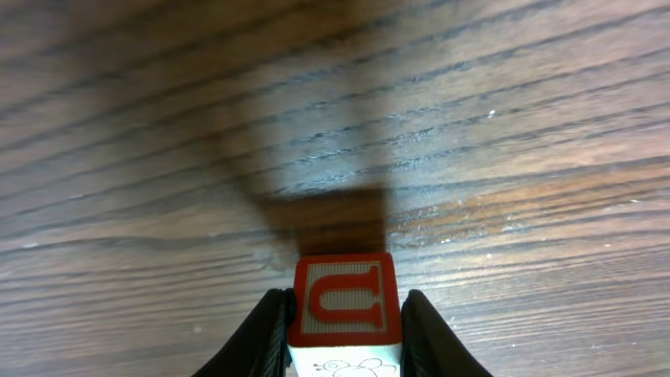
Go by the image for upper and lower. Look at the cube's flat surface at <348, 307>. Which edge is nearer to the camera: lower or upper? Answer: Lower
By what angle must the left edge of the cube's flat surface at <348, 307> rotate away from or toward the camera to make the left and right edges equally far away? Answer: Turn it 4 degrees toward the camera
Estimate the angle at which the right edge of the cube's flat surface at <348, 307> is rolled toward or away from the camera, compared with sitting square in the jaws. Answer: 6 degrees toward
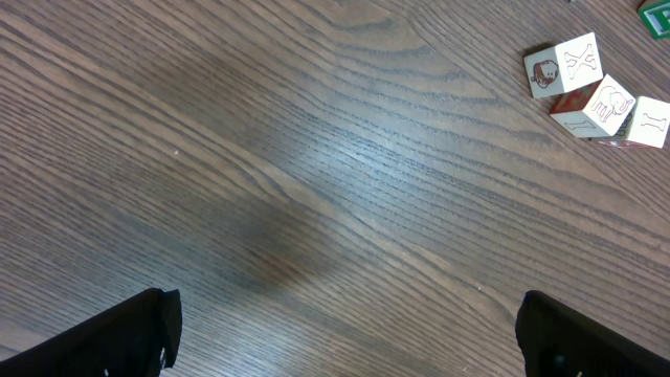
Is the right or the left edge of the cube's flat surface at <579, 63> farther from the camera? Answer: Right
